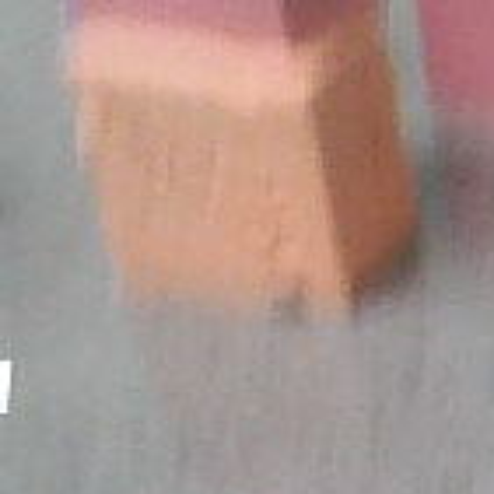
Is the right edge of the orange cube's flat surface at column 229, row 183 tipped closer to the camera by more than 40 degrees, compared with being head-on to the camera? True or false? false
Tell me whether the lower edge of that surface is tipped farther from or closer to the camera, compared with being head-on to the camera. farther from the camera
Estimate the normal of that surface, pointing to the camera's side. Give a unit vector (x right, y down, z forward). x=-0.38, y=0.42, z=-0.82
